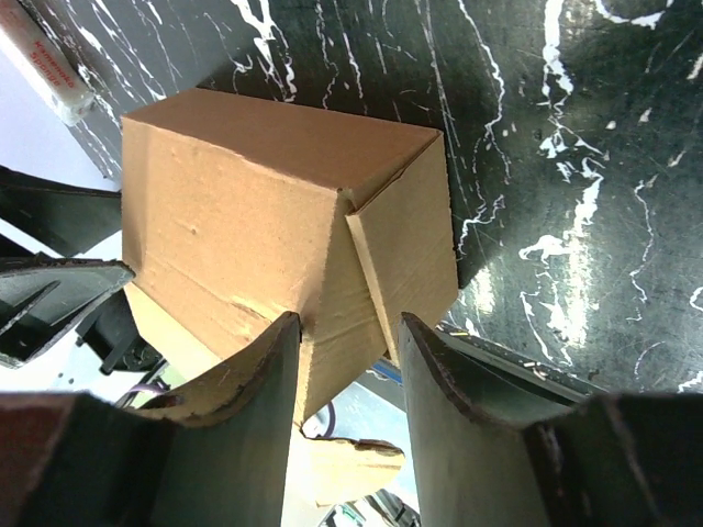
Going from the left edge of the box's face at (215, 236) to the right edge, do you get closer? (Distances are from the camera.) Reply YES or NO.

YES

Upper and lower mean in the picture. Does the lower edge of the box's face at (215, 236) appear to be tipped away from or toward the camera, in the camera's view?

away from the camera

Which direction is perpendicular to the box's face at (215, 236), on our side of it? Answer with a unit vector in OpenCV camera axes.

[-0.68, 0.17, -0.71]

